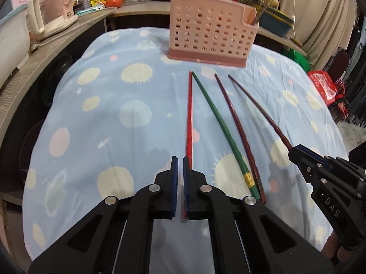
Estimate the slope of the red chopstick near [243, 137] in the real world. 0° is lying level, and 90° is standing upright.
1°

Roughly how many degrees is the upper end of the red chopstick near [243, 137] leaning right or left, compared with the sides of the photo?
21° left

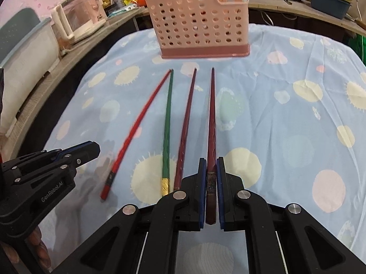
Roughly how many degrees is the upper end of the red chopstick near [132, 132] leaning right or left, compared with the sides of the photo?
28° right

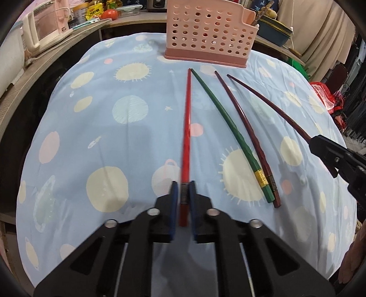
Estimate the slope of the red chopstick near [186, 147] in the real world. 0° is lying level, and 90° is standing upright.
1°

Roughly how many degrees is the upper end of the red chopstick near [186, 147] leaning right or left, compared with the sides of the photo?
2° right

